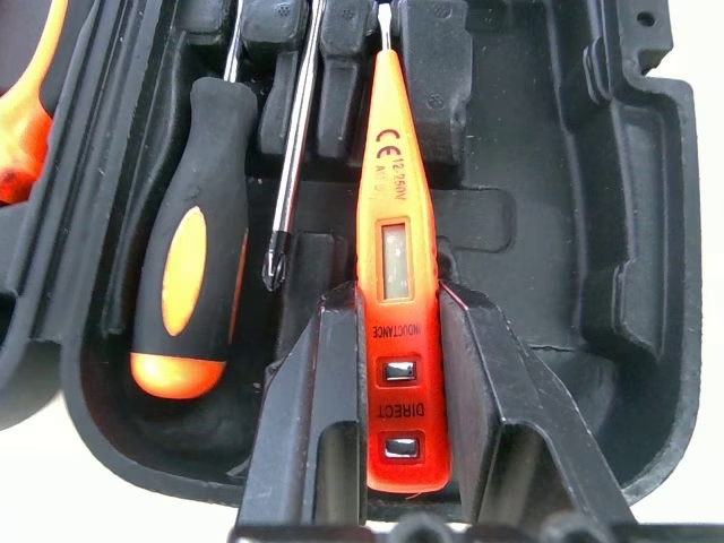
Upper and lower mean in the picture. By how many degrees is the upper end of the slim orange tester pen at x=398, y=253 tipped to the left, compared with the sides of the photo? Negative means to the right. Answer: 3
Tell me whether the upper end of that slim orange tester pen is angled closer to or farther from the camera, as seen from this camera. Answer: Farther
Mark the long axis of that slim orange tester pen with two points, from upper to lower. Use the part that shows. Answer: x=386, y=4 and x=409, y=492
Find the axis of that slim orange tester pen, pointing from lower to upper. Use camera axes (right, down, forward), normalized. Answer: x=-0.02, y=-0.96, z=0.27
